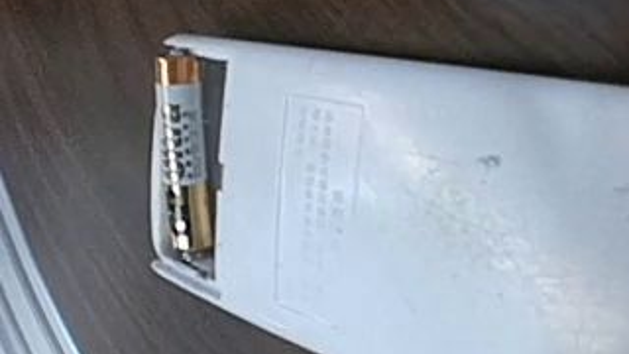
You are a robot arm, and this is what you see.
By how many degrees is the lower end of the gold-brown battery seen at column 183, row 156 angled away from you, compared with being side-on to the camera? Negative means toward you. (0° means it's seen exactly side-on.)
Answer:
4
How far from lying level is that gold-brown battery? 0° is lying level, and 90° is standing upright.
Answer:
4°
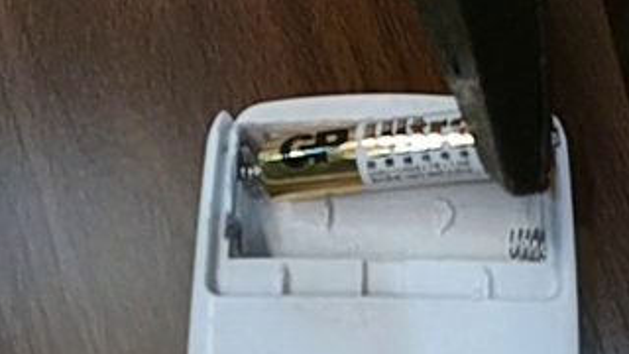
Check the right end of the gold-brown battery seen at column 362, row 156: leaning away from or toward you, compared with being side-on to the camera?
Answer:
toward me
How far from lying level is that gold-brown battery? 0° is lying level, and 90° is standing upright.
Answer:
7°
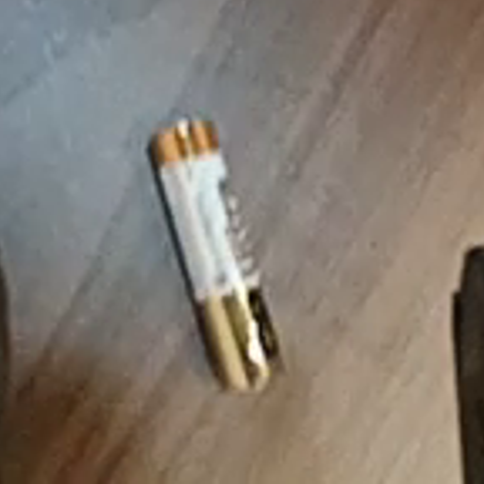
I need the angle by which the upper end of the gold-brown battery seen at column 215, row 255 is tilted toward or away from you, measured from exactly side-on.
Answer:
toward me by 3°
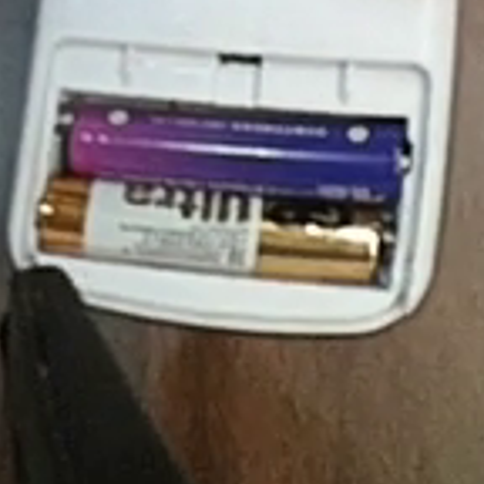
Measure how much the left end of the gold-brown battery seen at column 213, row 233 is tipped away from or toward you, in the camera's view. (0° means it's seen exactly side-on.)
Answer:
0°
